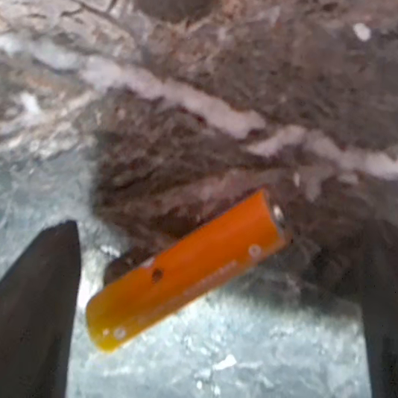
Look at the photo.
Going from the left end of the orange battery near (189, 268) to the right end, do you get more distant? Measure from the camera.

no

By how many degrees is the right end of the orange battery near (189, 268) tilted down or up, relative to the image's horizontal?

up by 32 degrees

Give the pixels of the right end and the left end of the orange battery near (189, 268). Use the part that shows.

(280, 212) and (89, 331)

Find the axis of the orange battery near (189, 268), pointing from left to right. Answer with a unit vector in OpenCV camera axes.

(0.82, -0.45, -0.34)

